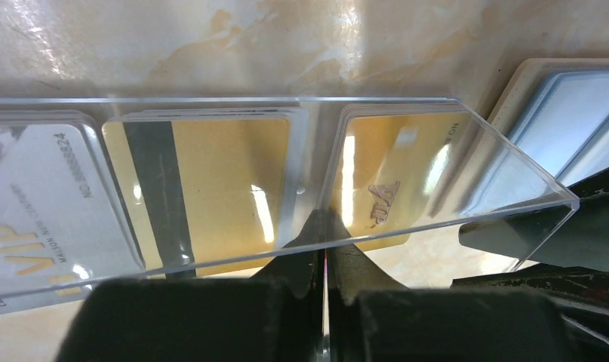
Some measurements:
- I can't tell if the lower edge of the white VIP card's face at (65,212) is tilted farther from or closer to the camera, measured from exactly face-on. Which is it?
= Farther.
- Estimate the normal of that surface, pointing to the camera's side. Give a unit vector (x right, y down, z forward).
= [0.21, 0.61, -0.76]
